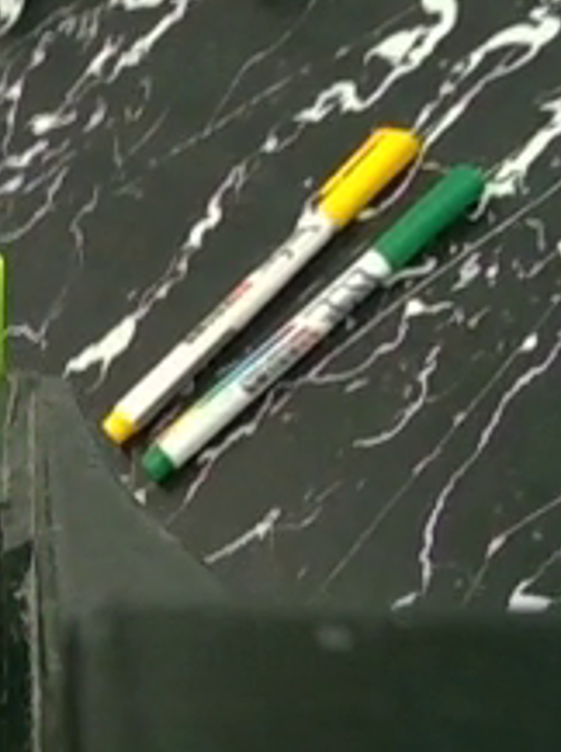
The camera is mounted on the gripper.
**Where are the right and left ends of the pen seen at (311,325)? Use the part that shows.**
(480,172) and (146,473)

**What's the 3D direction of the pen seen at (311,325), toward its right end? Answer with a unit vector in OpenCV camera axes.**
(0.73, -0.66, 0.17)

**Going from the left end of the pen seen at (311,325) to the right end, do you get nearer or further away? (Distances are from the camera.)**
further away

